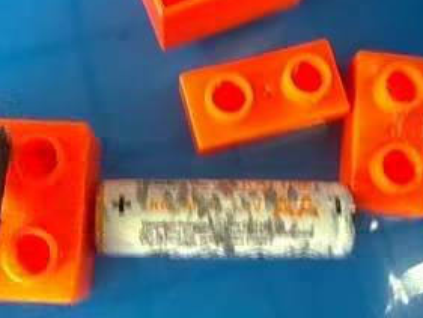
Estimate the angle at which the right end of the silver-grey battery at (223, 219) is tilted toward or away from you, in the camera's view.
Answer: 6 degrees away from me.
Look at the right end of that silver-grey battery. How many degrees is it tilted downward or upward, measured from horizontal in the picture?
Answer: 1 degree upward.
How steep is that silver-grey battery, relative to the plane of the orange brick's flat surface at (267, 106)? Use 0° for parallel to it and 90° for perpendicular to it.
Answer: 1 degree.
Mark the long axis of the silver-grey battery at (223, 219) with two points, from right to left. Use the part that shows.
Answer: (355, 216) and (95, 222)
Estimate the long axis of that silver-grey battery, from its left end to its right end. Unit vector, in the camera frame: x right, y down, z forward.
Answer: [1.00, -0.02, 0.08]
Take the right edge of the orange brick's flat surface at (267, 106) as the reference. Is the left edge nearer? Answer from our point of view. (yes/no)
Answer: Yes.
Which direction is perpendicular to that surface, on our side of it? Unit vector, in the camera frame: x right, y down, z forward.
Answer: [0.10, -0.05, -0.99]
